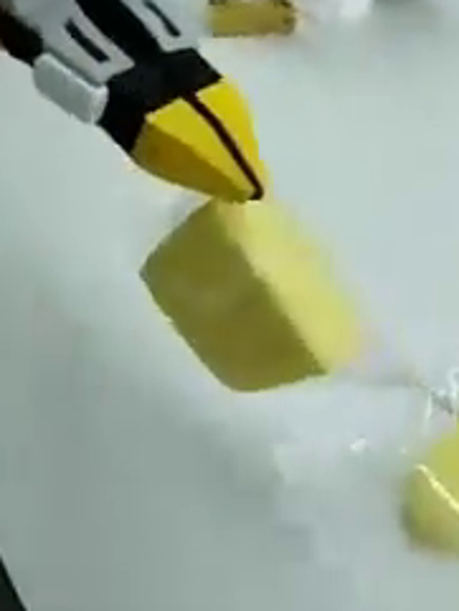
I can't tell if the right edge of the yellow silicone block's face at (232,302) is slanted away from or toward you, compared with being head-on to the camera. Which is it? toward
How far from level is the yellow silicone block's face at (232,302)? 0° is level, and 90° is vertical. 71 deg
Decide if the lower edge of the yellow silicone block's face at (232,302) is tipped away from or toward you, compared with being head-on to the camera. away
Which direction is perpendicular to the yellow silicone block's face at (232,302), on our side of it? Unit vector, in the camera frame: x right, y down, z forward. x=-0.52, y=0.47, z=-0.71
